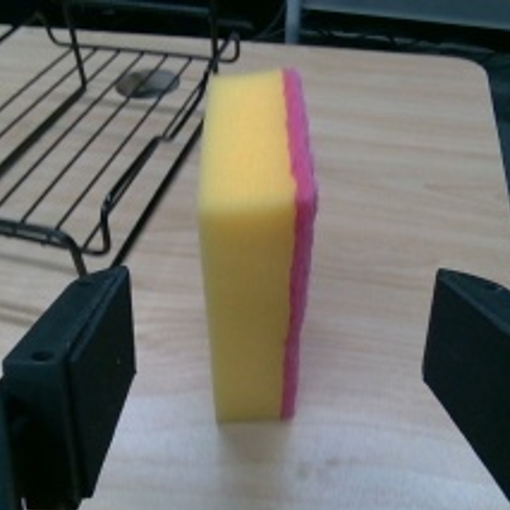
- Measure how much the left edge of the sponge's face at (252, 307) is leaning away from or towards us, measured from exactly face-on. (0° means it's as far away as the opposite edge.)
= Towards us by 6 degrees
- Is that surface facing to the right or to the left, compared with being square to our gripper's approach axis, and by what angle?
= To the right by 3 degrees
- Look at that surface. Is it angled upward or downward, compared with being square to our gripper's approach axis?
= Downward
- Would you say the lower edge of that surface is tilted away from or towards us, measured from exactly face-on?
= Away from us
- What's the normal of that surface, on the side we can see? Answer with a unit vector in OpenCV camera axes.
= [0.07, 0.70, -0.71]
